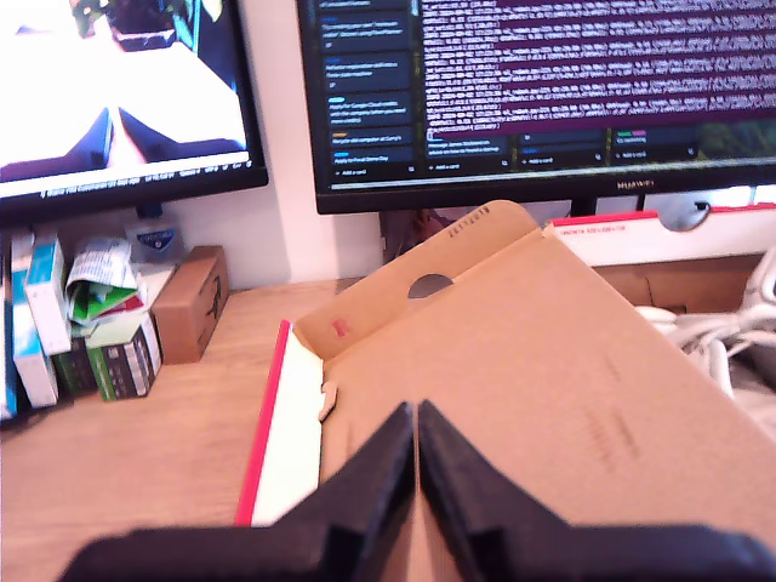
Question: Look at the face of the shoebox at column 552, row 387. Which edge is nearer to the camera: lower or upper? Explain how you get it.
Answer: Normal (right, down, forward): [-0.56, -0.76, -0.33]
Result: lower

